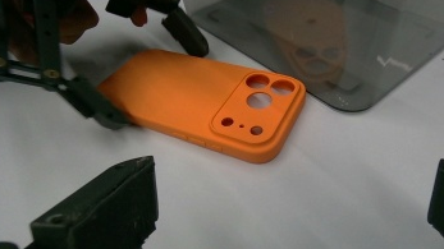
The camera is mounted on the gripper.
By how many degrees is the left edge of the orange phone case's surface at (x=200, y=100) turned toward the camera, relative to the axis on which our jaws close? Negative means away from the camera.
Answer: -5
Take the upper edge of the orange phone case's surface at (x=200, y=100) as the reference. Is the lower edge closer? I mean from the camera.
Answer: Yes
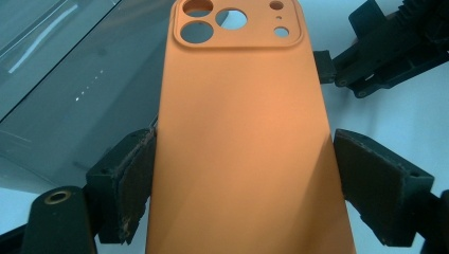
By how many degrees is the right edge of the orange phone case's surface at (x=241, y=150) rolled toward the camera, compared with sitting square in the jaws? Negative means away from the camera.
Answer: 0
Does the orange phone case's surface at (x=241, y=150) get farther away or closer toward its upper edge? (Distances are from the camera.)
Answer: Farther away
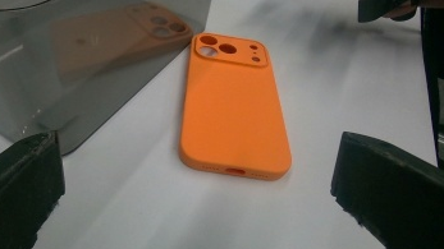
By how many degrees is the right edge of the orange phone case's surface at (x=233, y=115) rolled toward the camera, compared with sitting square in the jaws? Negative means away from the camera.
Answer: -6
